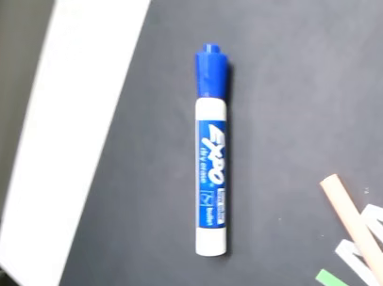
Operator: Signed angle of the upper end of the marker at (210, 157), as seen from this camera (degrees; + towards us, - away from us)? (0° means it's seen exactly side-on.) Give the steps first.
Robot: Ends: upper (209, 43); lower (210, 255)
Axis, lower to upper (right, down, forward): [0.01, -1.00, 0.04]
Result: 0
